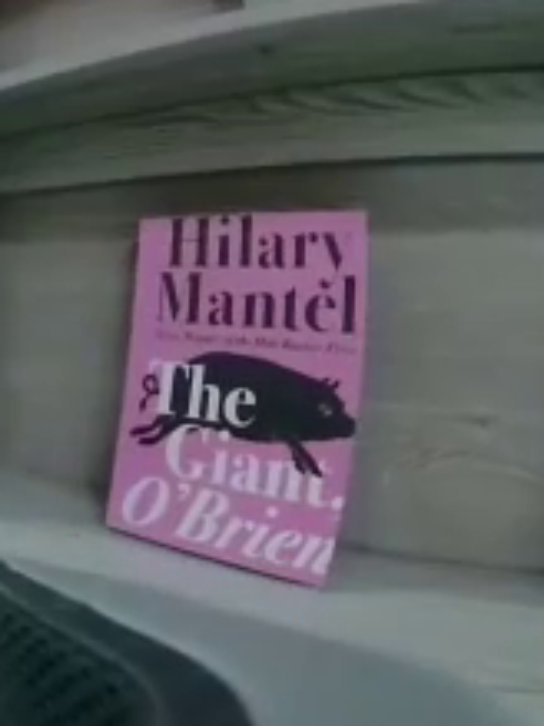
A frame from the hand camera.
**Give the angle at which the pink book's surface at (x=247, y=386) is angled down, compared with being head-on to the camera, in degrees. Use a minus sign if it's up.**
0

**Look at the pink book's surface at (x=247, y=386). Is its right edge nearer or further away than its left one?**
Nearer.

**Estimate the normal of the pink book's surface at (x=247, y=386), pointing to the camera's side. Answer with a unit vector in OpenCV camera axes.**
[-0.13, -0.03, -0.99]

